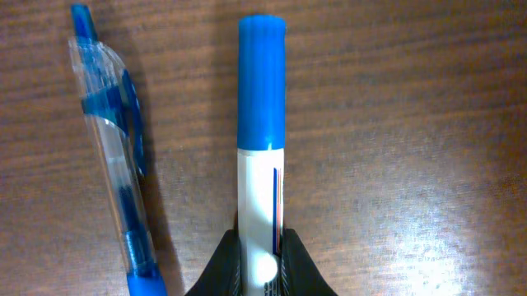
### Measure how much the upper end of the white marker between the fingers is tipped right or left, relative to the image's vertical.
Right by 1°

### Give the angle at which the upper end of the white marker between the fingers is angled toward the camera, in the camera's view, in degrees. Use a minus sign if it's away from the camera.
8

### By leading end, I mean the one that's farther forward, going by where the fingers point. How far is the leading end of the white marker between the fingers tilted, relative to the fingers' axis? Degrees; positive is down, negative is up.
-69

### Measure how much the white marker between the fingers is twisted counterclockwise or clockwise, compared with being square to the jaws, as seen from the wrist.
0°

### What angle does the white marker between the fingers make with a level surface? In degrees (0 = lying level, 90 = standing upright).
4°

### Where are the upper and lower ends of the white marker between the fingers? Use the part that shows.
(263, 15) and (259, 295)

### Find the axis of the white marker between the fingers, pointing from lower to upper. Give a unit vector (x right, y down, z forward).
x=0.02, y=-1.00, z=-0.08

